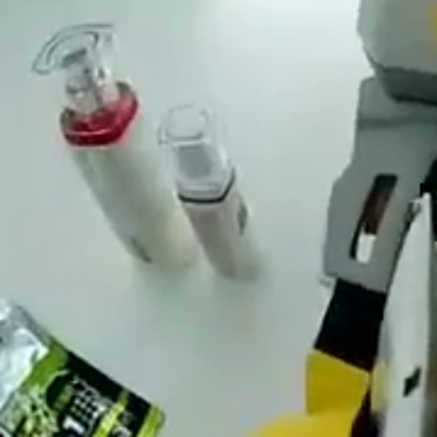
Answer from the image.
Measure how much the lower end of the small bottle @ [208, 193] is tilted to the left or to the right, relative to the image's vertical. 19 deg to the right
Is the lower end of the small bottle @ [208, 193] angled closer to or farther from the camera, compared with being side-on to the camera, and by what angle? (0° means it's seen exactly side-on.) 43 deg farther from the camera
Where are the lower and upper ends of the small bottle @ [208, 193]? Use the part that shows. [241, 279] and [180, 105]
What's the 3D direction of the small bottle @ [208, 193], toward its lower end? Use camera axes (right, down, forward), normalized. x=0.25, y=0.68, z=0.69
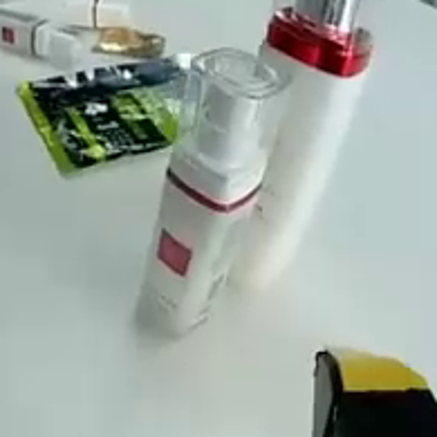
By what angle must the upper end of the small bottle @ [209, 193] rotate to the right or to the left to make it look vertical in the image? turn it 15 deg to the left
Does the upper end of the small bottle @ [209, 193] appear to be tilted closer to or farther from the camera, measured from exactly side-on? closer to the camera
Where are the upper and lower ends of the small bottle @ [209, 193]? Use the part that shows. [243, 51] and [165, 331]
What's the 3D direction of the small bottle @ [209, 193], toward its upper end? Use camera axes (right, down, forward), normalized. x=0.24, y=-0.78, z=-0.58
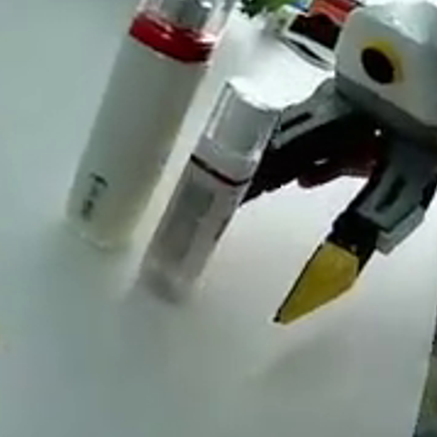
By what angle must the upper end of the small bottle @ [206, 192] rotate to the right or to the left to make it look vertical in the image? turn it 24 deg to the left
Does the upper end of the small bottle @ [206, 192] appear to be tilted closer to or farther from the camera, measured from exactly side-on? closer to the camera
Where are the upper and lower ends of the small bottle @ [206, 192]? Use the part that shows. [252, 90] and [161, 294]
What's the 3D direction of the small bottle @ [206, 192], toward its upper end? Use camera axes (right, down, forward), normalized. x=0.37, y=-0.78, z=-0.49
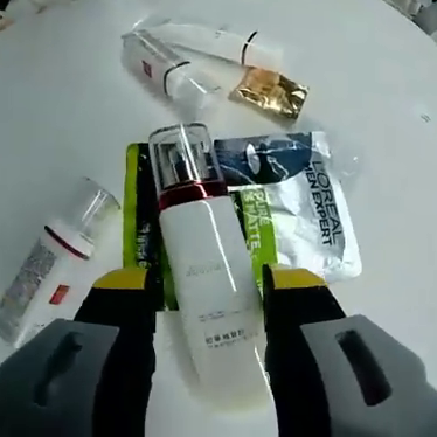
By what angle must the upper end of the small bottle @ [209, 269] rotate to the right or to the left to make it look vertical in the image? turn it 12 deg to the right
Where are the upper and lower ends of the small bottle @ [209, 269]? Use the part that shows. [180, 125] and [243, 408]
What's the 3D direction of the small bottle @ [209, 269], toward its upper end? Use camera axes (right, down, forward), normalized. x=-0.22, y=-0.94, z=0.27
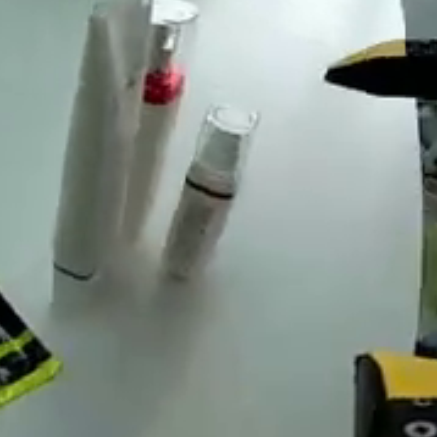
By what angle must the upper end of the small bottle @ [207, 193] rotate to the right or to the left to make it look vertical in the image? turn it 19 deg to the left
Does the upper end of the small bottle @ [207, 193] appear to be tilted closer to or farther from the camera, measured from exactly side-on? closer to the camera
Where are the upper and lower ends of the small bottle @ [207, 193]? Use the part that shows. [236, 107] and [176, 278]
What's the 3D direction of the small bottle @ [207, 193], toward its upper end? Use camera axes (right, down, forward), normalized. x=0.29, y=-0.77, z=-0.57
